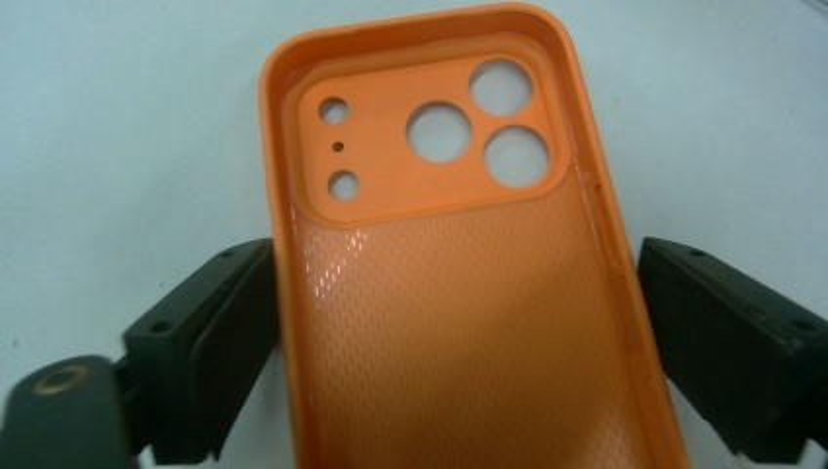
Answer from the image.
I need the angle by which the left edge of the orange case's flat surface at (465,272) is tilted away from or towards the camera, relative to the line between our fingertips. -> 1 degree away
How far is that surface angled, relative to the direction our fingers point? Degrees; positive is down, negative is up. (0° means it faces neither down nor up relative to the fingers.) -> -30
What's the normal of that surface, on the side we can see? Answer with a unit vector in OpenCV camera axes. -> (-0.02, -0.21, -0.98)
